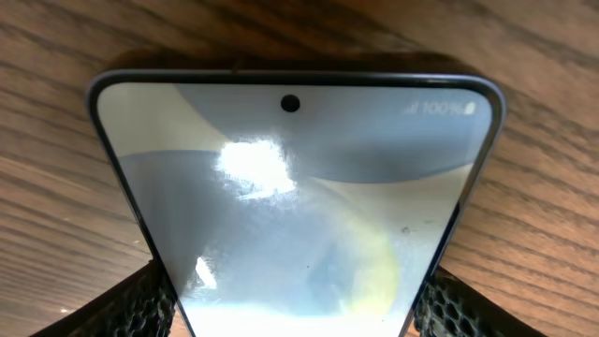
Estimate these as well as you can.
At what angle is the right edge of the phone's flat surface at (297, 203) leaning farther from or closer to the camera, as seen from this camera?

3 degrees closer to the camera

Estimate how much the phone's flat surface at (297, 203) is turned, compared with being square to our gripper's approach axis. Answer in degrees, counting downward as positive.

8

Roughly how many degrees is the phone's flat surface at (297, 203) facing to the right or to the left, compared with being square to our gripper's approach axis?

1 degree to the left

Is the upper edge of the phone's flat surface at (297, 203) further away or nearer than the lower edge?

nearer

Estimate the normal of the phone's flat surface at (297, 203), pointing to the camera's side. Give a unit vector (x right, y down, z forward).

[-0.03, 0.55, -0.83]

